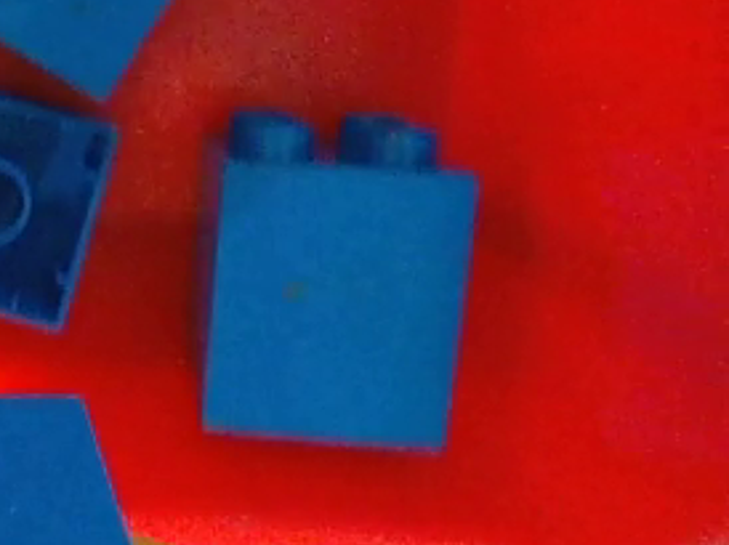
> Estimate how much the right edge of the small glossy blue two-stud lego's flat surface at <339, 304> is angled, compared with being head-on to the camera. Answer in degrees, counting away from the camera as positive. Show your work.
Normal (right, down, forward): (0.20, 0.24, -0.95)
Result: 10
